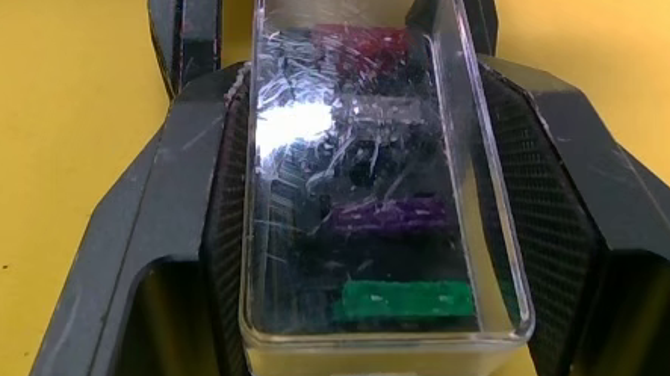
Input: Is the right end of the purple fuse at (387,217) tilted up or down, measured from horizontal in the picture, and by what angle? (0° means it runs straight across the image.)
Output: 5° up
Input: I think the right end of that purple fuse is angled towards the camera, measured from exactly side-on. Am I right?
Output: nope
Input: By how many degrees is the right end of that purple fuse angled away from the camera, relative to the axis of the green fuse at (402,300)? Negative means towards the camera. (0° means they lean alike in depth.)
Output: 4
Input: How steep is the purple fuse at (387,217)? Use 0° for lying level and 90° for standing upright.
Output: 4°
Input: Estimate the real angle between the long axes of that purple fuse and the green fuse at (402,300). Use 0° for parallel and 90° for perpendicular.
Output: 5°
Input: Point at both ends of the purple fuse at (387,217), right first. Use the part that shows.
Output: (447,212) and (327,222)
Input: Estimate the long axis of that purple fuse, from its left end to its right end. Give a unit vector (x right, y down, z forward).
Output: [0.99, -0.08, 0.08]
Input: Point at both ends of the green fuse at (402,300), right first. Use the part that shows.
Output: (472,298) and (334,302)
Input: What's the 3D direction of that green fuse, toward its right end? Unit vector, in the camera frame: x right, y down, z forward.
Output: [1.00, -0.03, 0.00]
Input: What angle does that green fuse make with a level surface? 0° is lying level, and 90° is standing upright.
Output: 7°
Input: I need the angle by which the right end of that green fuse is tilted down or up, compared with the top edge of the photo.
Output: 2° up
